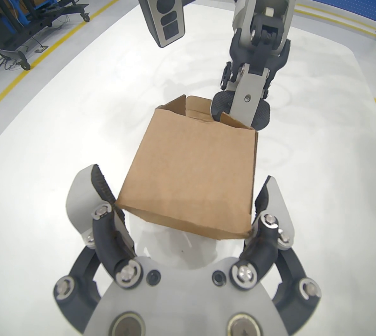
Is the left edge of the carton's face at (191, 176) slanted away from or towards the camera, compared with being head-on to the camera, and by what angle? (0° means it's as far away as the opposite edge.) Towards the camera by 2°
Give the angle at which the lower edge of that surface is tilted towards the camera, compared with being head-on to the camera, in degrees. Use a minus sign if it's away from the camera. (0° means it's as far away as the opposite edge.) 25
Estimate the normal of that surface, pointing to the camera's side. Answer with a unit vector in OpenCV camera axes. (0.01, -0.46, -0.89)
